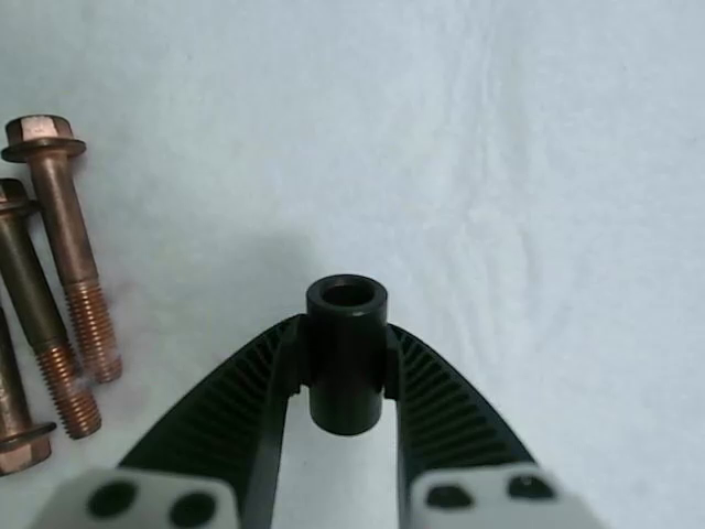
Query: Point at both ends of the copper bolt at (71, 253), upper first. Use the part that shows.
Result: (33, 115) and (109, 381)
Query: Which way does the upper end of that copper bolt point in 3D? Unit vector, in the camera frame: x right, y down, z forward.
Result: x=-0.21, y=-0.97, z=-0.12
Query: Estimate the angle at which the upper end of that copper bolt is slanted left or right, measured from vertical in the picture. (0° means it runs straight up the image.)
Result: Left by 16 degrees.
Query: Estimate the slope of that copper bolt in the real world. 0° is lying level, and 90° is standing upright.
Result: 6 degrees.
